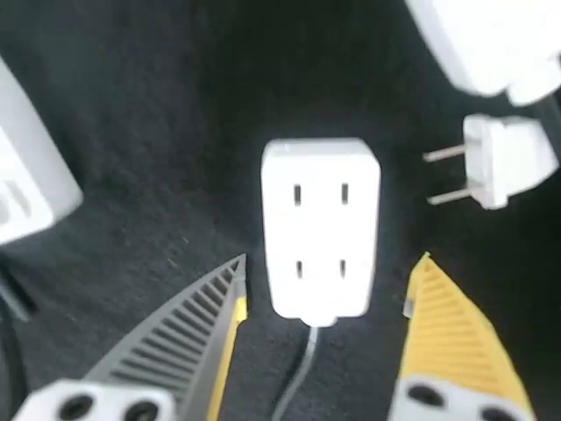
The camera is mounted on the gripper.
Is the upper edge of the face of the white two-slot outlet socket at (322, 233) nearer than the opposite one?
yep
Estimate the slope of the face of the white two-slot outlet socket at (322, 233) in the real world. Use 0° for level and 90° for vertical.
2°
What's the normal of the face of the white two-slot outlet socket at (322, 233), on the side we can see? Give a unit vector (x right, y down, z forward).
[-0.02, 0.37, -0.93]
